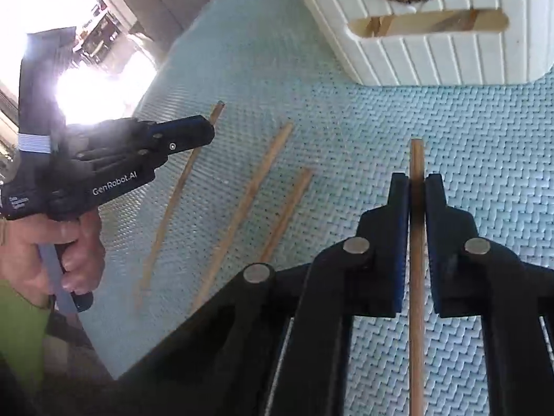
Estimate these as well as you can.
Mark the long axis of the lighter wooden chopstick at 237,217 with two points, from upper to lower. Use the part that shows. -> 290,121 and 194,314
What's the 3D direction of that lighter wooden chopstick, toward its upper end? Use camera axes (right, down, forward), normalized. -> [0.47, -0.88, 0.03]
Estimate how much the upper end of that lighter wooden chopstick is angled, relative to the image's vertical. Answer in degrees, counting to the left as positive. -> -26
